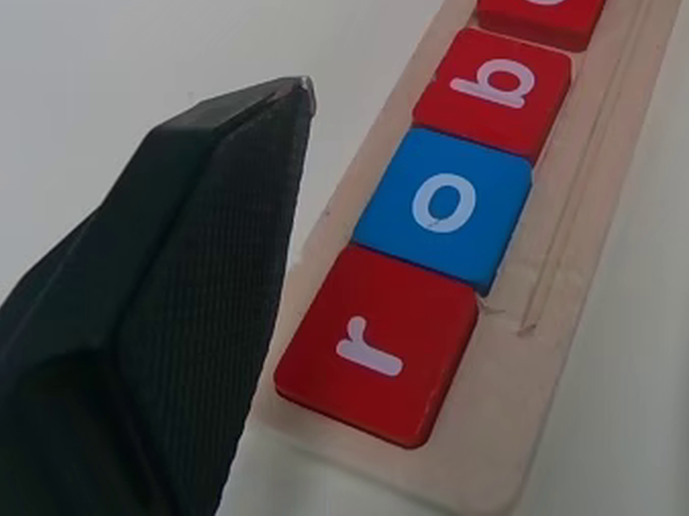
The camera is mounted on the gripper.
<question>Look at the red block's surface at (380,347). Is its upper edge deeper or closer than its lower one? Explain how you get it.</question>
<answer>Normal (right, down, forward): (-0.22, -0.42, -0.88)
Result: deeper</answer>
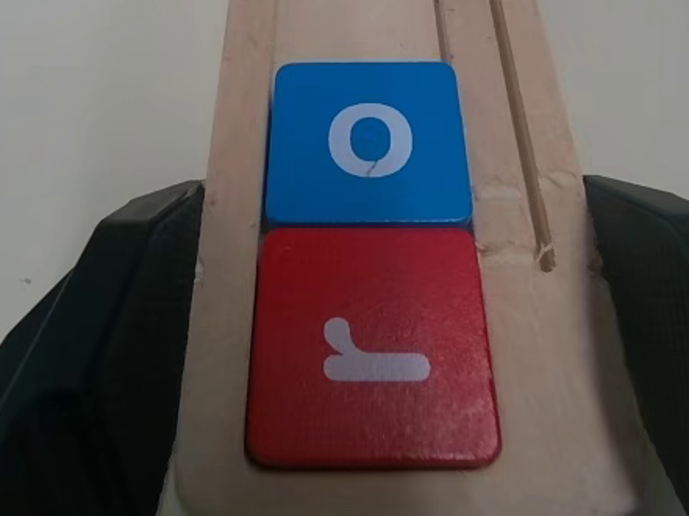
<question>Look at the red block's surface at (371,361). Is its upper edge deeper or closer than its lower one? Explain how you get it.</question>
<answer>Normal (right, down, forward): (0.03, -0.41, -0.91)
Result: deeper</answer>
